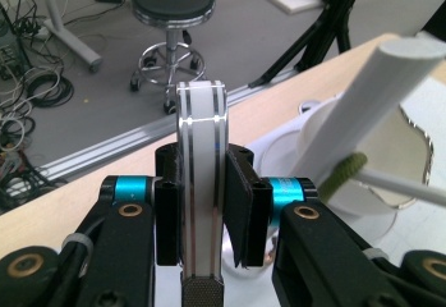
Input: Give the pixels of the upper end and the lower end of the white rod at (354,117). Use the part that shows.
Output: (426,36) and (299,180)
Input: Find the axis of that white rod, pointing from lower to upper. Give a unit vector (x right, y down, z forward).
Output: x=0.25, y=-0.61, z=-0.75
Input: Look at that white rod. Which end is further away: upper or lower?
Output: the lower end
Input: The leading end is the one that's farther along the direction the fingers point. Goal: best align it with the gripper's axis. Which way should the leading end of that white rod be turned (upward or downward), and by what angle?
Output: turn it 55° upward
